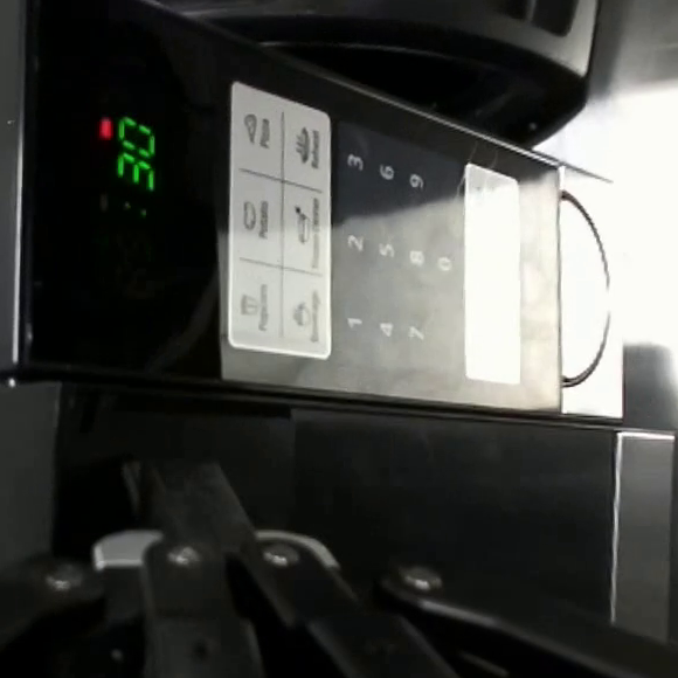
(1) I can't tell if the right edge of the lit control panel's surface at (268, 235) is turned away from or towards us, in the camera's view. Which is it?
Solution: away
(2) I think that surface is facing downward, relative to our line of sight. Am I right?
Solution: no
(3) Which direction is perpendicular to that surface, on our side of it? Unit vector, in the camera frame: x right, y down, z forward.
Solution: x=0.75, y=-0.11, z=-0.65
